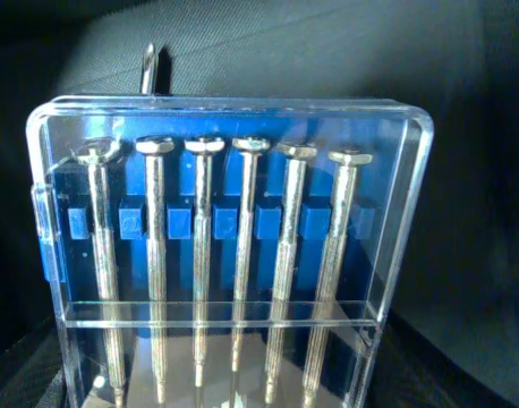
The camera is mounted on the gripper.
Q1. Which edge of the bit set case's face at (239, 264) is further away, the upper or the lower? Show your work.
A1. Normal (right, down, forward): [0.20, 0.28, -0.94]
Result: The lower edge.

